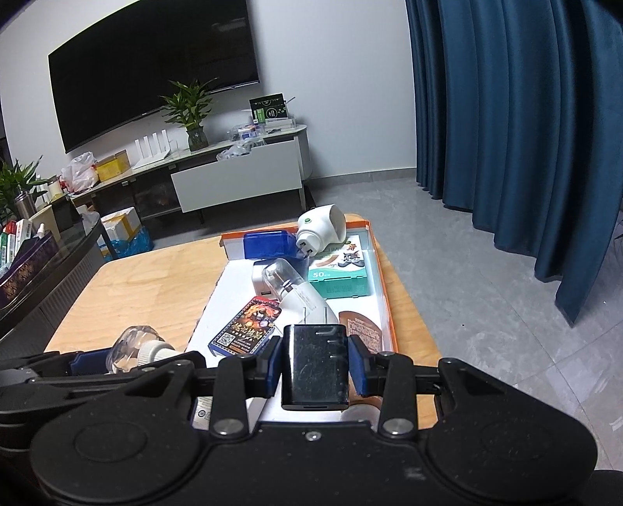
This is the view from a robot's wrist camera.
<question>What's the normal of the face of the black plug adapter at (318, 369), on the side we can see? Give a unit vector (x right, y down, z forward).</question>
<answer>[-0.03, -0.58, -0.82]</answer>
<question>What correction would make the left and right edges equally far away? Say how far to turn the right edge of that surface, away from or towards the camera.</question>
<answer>0 degrees</answer>
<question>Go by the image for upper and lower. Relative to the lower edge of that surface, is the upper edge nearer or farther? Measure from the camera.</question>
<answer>farther</answer>
